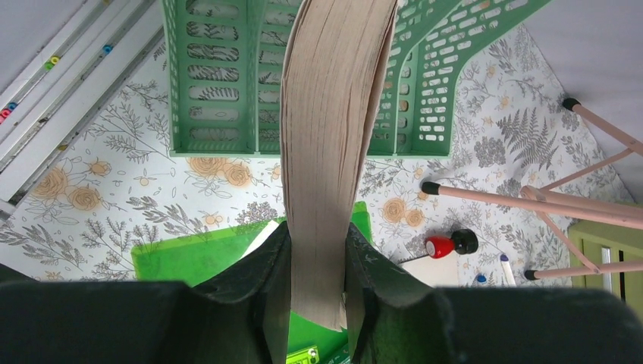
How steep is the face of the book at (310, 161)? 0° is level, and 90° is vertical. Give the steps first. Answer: Normal (right, down, forward): [-0.04, 0.34, -0.94]
Up: [0.32, 0.16, -0.93]
Result: 23 deg
